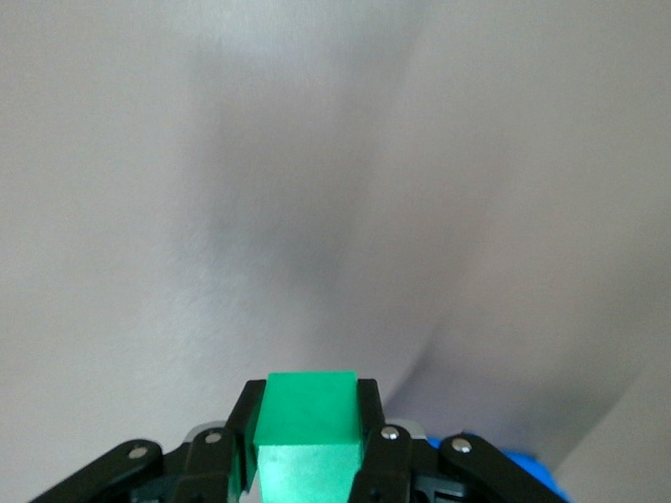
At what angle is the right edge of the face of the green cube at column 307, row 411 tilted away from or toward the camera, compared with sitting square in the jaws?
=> 1° toward.
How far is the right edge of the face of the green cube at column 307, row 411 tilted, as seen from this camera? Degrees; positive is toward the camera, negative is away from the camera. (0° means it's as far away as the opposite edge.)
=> 6
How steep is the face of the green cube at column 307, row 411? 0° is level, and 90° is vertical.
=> 85°.
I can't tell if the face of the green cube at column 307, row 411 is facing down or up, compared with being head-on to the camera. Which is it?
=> Up.
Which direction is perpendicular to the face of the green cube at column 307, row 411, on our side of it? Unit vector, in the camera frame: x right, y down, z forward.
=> (-0.04, -0.92, -0.38)
